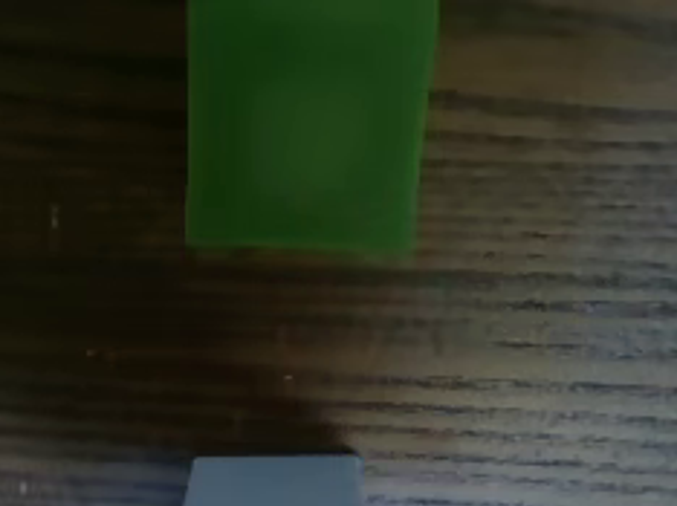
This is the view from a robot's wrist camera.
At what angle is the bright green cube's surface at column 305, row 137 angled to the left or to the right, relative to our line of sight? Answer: 3 degrees to the right.
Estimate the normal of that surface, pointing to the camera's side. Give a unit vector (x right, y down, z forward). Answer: (0.08, 0.16, -0.98)
